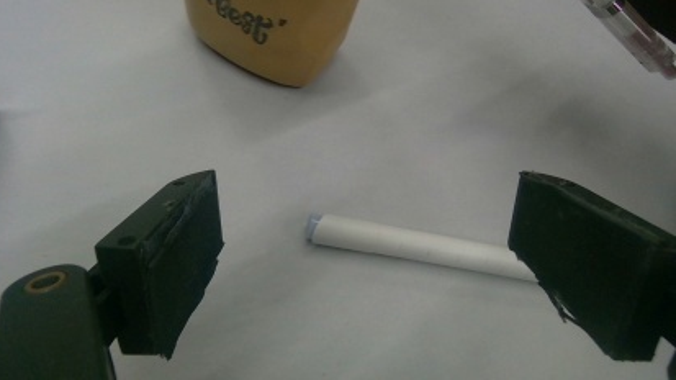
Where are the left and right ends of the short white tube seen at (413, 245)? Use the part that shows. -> (307, 226) and (537, 267)
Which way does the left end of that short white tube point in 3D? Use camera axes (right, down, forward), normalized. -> (-0.95, -0.20, -0.23)
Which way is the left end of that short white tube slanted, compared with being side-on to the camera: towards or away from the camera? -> towards
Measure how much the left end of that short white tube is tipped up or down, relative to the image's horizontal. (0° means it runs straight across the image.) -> up by 10°
